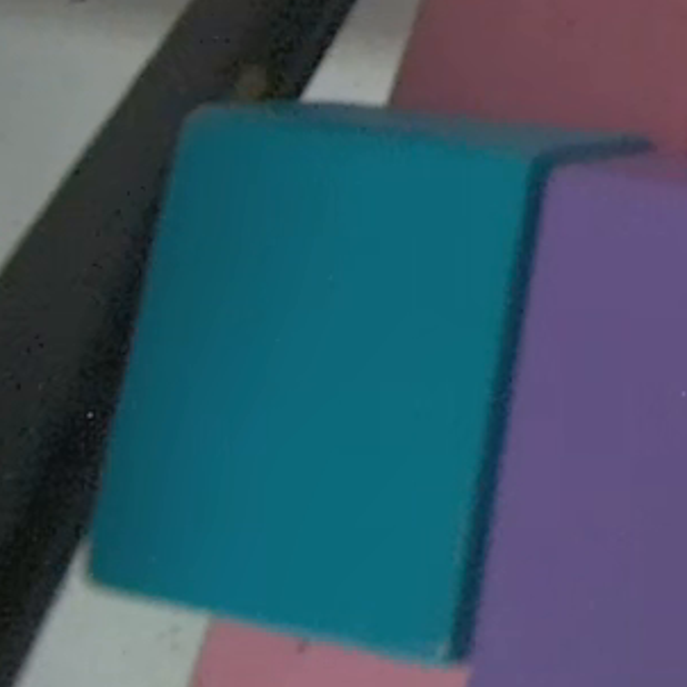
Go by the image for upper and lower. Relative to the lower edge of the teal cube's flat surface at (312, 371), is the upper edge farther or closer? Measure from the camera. closer
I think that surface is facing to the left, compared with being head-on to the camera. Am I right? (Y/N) Y
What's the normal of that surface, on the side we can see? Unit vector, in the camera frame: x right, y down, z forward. (-0.59, 0.14, -0.79)
